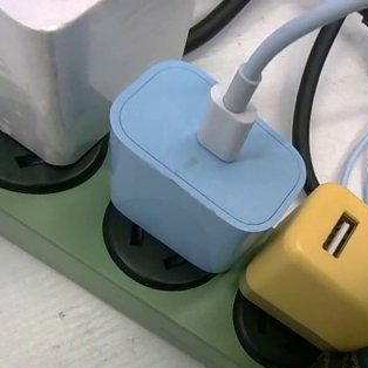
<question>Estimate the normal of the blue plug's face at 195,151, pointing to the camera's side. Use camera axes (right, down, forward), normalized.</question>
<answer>[0.10, -0.40, -0.91]</answer>
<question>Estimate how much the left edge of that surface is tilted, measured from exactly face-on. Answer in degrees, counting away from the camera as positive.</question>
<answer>-8</answer>
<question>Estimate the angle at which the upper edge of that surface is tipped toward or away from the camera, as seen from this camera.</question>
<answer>Away from the camera by 27°.</answer>
